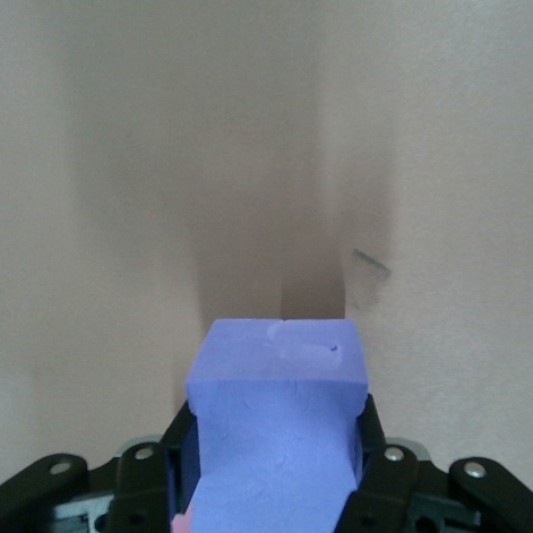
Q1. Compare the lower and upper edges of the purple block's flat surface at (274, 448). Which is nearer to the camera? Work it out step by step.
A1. Normal (right, down, forward): (-0.13, 0.21, -0.97)
Result: The upper edge.

